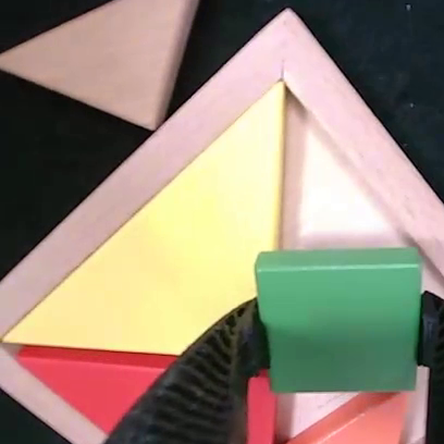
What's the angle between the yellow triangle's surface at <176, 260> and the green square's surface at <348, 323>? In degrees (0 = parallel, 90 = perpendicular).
4 degrees
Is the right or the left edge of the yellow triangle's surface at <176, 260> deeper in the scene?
Left
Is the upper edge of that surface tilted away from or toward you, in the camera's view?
Toward
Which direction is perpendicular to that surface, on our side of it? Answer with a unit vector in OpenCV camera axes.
[-0.18, 0.31, -0.93]
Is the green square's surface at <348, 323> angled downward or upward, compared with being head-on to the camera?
Down
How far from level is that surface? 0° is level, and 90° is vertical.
3 degrees
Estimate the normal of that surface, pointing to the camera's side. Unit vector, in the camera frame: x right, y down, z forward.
[-0.23, 0.35, -0.91]
